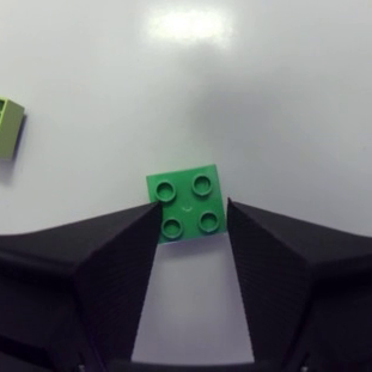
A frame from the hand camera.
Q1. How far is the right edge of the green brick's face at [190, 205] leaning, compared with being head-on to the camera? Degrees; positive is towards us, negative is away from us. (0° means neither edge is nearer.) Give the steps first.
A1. Normal (right, down, forward): x=-0.03, y=0.06, z=-1.00
Result: 1

